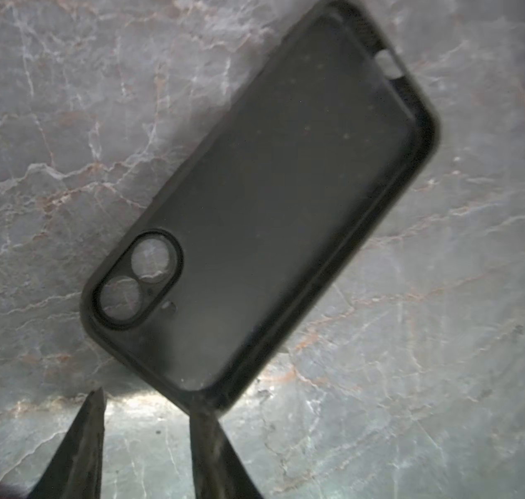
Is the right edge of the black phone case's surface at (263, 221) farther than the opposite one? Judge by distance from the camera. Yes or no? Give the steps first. Normal (right, down, forward): (0.51, 0.11, -0.86)
Result: Yes
